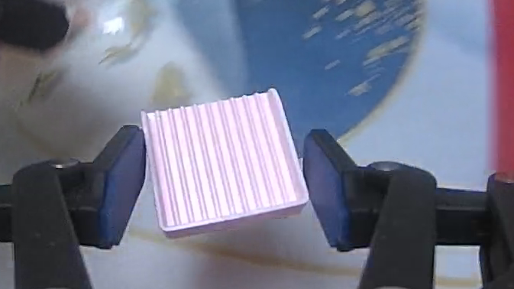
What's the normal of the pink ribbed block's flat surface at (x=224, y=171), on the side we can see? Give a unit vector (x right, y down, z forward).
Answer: x=0.00, y=-0.46, z=-0.89
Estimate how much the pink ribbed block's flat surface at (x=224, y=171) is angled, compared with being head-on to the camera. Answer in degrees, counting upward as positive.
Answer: 25
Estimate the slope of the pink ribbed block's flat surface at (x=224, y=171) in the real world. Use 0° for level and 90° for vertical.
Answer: 1°
